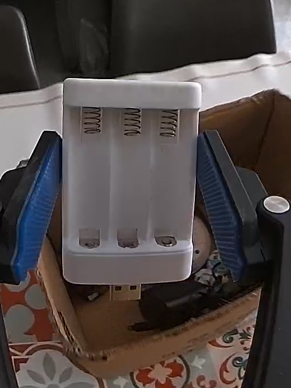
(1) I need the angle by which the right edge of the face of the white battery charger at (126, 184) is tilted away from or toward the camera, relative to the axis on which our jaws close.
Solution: Away by 2 degrees.
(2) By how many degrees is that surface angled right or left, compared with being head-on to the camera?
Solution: Right by 3 degrees.
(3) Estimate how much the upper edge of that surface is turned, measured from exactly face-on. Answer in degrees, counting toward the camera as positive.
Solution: 2
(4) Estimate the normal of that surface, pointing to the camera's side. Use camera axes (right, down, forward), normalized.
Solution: [0.10, 0.07, -0.99]
